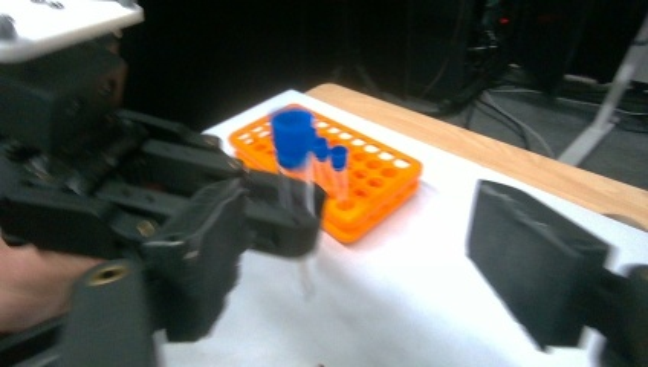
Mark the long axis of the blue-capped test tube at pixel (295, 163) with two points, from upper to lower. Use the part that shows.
(292, 109) and (298, 215)

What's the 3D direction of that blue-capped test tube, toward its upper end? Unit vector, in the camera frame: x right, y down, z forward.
(0.00, -0.83, -0.55)

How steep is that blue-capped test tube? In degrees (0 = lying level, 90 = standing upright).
81 degrees.

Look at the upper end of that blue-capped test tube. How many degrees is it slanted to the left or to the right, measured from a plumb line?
Right by 8 degrees.

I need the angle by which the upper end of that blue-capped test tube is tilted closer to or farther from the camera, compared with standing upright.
Farther by 6 degrees.

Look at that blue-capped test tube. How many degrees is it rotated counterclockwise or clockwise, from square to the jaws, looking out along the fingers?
0 degrees.

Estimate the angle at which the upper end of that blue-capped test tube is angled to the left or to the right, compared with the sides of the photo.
Left by 3 degrees.

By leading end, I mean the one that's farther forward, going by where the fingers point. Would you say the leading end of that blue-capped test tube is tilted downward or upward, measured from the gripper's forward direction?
Down.

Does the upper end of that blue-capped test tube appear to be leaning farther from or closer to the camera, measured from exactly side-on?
Closer.

